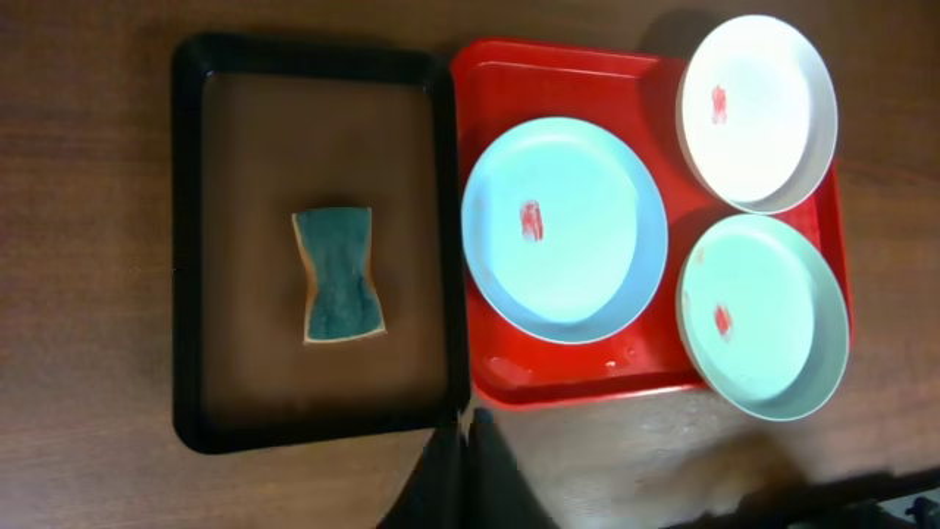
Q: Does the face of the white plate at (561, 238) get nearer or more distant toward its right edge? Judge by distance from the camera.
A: More distant.
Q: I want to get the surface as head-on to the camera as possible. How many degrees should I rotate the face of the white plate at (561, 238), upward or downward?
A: Turn it downward by 10°.
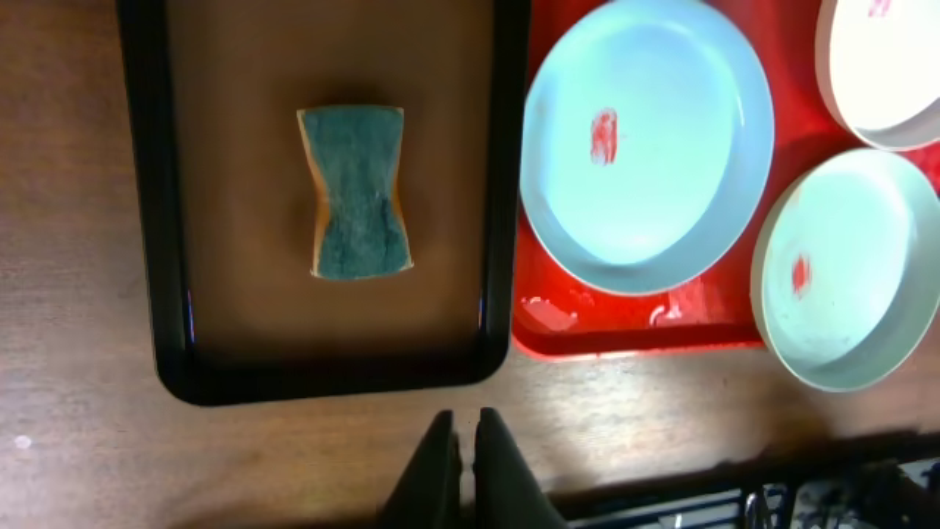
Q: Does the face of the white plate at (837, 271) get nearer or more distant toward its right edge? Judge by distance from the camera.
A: More distant.
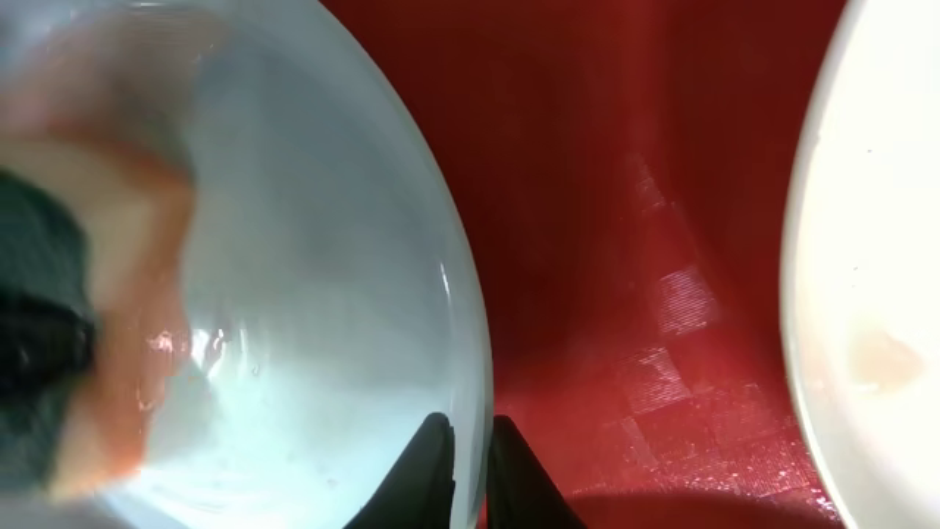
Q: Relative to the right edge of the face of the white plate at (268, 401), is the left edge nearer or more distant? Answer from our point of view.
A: More distant.
